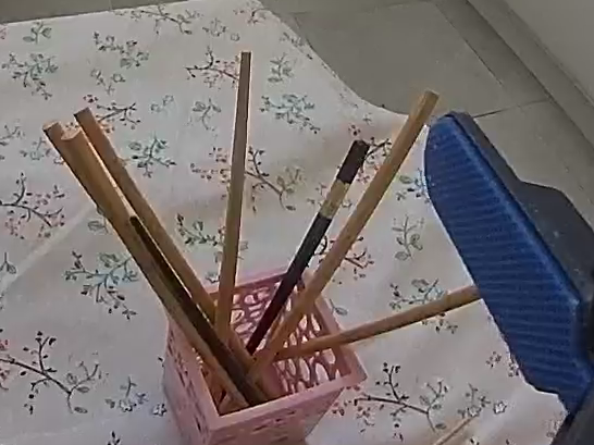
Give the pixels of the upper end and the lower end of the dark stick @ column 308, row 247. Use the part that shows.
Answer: column 362, row 141 and column 249, row 350
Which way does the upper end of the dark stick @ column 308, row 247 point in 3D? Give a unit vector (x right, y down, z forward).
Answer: x=0.43, y=-0.87, z=-0.25
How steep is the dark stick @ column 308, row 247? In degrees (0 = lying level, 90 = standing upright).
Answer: 52°
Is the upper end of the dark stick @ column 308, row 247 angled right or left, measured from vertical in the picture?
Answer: right
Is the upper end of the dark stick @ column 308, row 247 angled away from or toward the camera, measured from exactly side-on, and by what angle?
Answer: 16° toward
